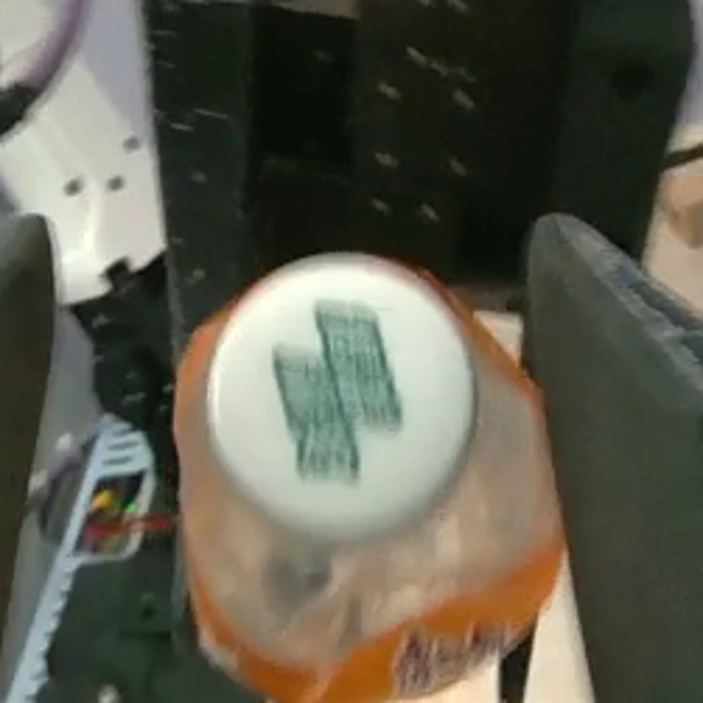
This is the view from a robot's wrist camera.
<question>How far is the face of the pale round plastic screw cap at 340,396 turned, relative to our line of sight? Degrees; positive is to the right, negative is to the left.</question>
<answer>-6</answer>
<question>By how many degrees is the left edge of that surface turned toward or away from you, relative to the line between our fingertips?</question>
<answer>7 degrees away from me</answer>
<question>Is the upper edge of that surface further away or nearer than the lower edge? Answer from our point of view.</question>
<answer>further away</answer>
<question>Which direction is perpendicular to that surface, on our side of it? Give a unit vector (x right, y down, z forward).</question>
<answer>x=-0.10, y=-0.26, z=-0.96</answer>
